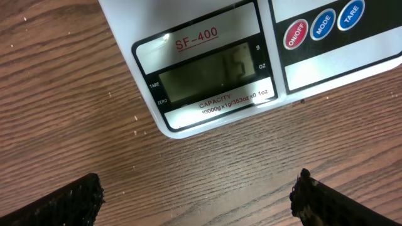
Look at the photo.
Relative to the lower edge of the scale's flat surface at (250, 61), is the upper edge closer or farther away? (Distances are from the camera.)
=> Closer
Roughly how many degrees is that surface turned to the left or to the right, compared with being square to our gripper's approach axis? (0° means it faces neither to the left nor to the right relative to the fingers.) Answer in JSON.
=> {"direction": "right", "degrees": 2}
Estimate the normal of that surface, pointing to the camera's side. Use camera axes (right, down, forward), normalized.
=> (0.03, 0.39, -0.92)
